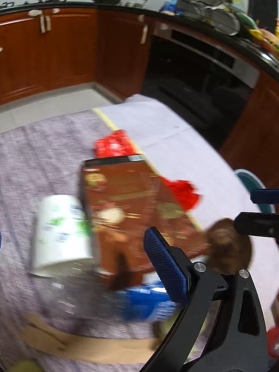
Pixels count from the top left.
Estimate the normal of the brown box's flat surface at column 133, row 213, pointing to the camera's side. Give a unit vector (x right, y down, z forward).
x=0.08, y=-0.82, z=-0.57
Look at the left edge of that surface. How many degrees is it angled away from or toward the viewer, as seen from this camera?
7° toward
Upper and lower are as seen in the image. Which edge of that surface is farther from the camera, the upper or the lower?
upper
